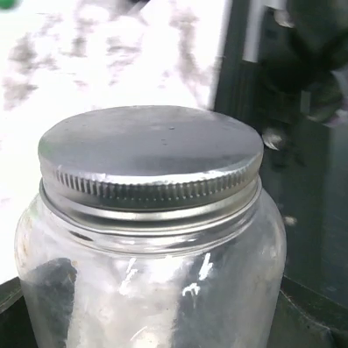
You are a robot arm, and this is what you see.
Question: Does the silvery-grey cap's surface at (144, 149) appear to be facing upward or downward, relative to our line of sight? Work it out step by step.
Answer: Normal (right, down, forward): x=0.03, y=-0.90, z=-0.43
Result: Upward

